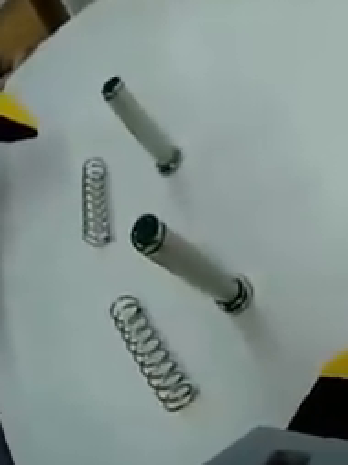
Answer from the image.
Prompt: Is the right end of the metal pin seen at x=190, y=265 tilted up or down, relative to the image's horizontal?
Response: down

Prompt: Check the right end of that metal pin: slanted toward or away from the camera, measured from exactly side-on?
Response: away from the camera

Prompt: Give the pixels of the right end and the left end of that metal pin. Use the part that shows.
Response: x=250, y=303 and x=134, y=224

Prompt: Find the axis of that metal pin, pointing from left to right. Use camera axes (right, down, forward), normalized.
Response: [0.56, 0.41, 0.72]

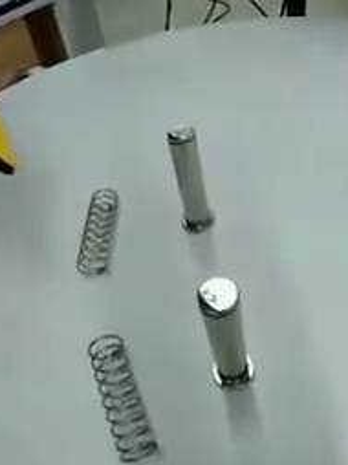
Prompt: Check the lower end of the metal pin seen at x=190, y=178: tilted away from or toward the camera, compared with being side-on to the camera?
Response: away from the camera

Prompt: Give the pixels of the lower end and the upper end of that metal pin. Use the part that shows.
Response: x=200, y=231 and x=180, y=126

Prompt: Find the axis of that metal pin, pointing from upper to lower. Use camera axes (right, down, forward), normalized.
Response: [0.20, 0.66, 0.73]

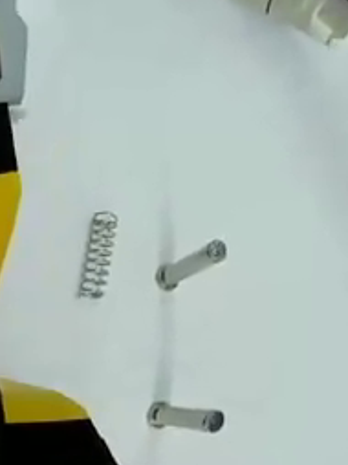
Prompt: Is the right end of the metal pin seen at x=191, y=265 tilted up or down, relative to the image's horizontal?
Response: up

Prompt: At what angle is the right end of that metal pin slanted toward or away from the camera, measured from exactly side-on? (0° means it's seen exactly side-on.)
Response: toward the camera by 54°

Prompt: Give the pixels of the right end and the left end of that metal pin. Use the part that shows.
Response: x=225, y=247 and x=157, y=282

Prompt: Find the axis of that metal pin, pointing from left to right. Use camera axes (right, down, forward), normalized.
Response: [0.50, -0.33, -0.80]

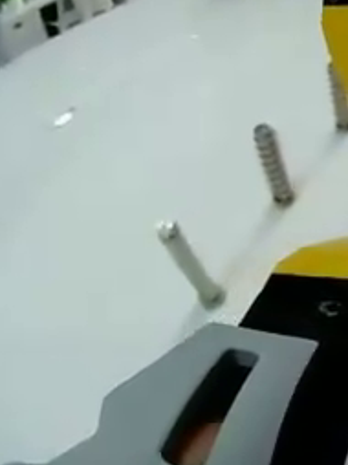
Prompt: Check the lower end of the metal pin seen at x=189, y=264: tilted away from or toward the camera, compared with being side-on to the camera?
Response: away from the camera

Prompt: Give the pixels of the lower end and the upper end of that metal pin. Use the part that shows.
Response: x=218, y=305 and x=162, y=222

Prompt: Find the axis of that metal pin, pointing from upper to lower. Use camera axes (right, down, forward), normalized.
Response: [0.38, 0.66, 0.64]

